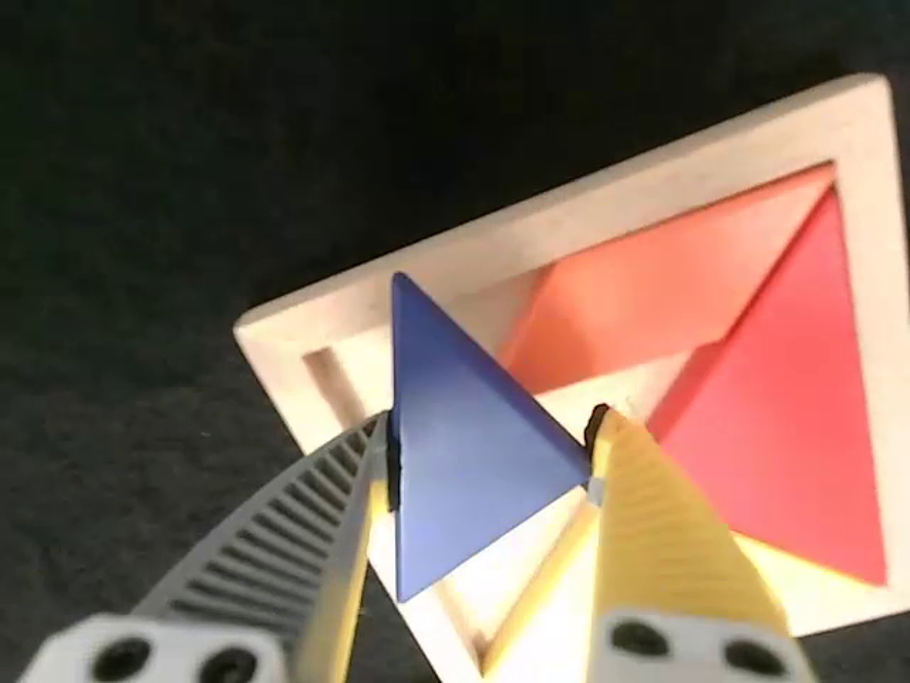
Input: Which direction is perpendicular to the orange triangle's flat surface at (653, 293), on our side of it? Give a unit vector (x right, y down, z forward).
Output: (0.01, 0.45, -0.89)
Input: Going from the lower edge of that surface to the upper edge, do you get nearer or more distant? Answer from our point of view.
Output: Nearer.
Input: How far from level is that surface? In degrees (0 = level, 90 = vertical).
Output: 0°.
